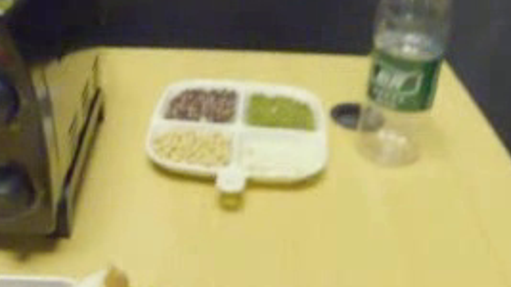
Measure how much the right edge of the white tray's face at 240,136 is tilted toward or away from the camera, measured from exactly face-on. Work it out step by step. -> Normal (right, down, forward): [0.08, -0.79, -0.61]
Result: 6° away from the camera
